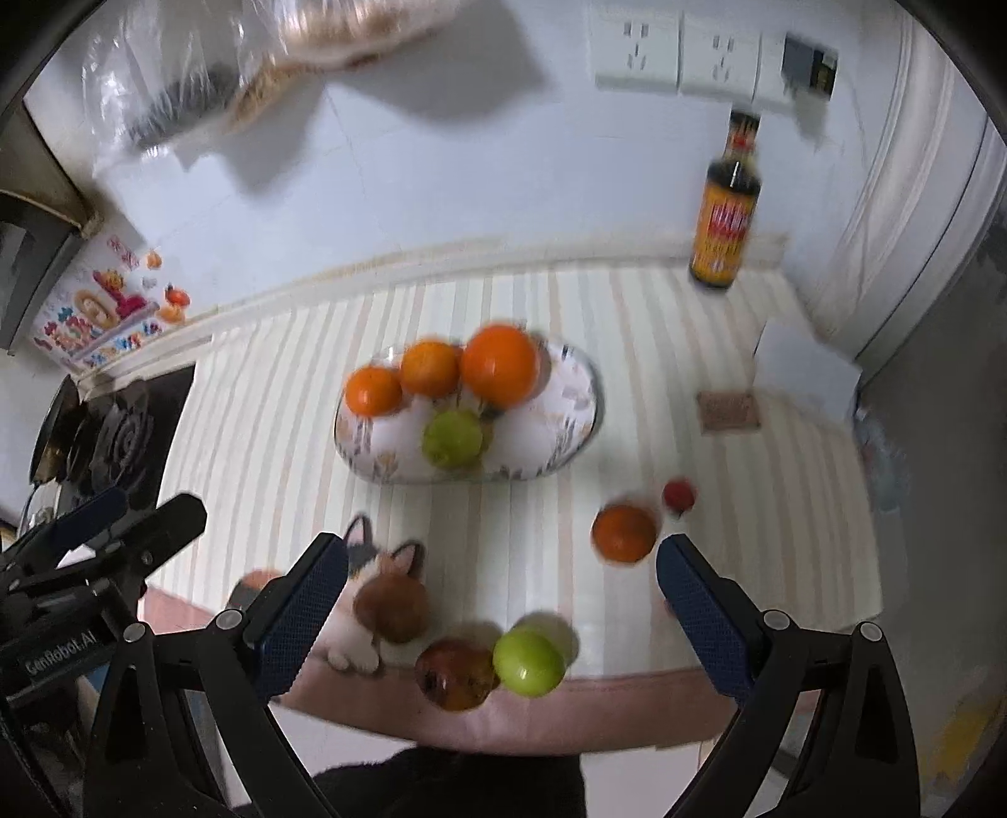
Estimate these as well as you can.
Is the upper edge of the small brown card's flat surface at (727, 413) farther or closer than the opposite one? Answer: Farther.
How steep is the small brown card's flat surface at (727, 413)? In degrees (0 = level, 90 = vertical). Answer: 0°.
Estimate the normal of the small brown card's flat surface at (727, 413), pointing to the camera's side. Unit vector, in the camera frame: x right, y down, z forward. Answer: [-0.16, -0.47, -0.87]
